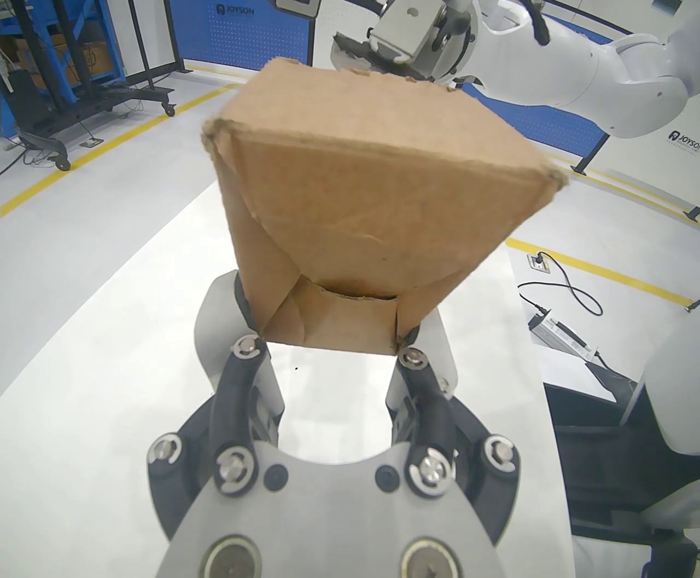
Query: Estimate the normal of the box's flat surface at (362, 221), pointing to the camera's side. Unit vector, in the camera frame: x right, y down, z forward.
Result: [-0.04, 0.78, -0.62]
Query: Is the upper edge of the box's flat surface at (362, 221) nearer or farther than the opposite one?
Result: Nearer.
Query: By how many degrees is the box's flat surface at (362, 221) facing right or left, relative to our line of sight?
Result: 0 deg.
